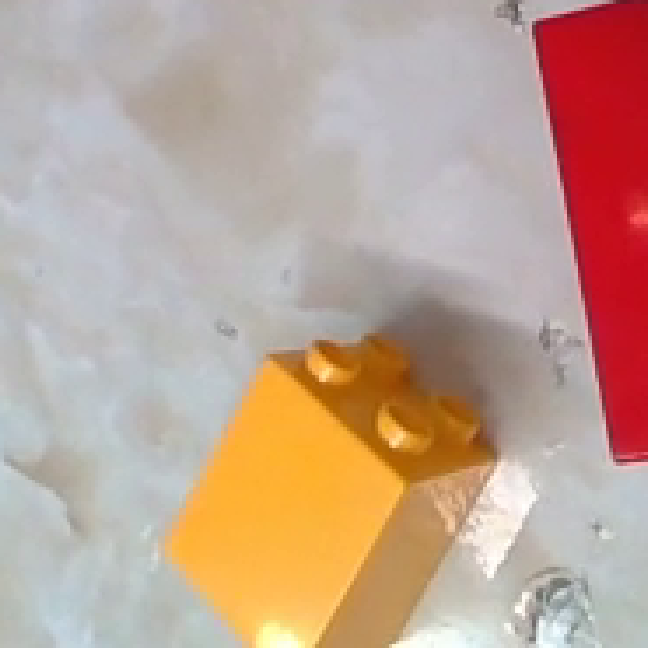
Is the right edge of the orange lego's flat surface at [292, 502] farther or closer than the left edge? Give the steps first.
Normal (right, down, forward): x=-0.54, y=0.05, z=-0.84
Result: Closer

